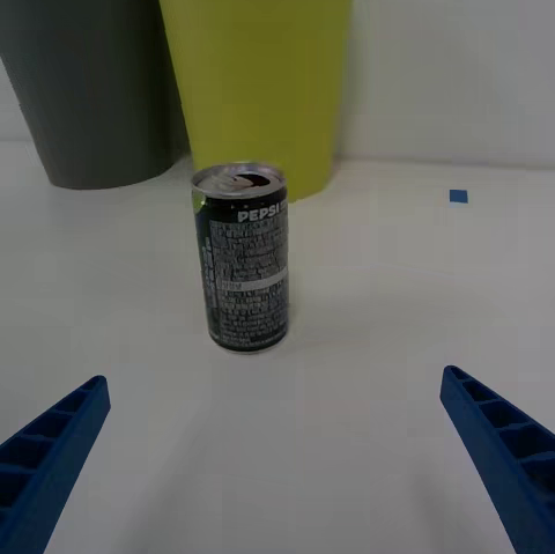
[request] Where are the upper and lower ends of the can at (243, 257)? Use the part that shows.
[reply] (237, 163) and (250, 351)
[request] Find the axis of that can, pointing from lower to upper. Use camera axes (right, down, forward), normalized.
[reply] x=-0.03, y=-0.86, z=-0.50
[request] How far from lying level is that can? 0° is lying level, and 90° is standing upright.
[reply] 89 degrees
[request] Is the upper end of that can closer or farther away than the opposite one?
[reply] closer
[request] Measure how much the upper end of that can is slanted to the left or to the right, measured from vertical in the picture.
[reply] left by 4 degrees
